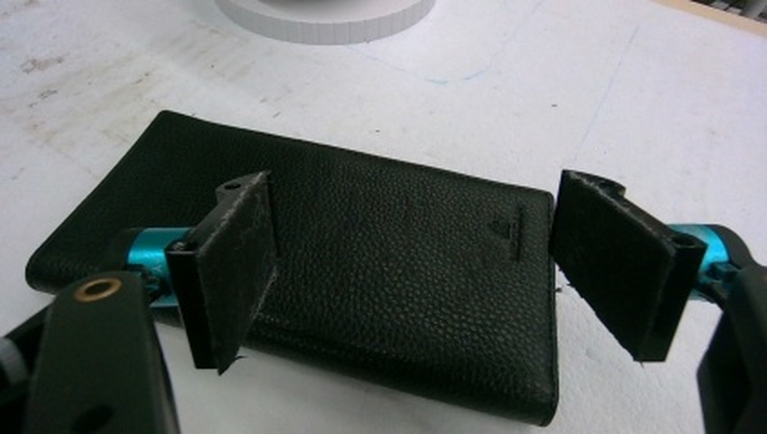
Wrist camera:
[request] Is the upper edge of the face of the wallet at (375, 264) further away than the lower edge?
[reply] yep
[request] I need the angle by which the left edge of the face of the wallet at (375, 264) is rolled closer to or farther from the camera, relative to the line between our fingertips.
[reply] closer by 2 degrees
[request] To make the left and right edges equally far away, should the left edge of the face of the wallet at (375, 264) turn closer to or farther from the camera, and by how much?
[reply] turn it farther from the camera by 2 degrees
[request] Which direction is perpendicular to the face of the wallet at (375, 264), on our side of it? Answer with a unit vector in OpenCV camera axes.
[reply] [0.04, -0.58, -0.81]
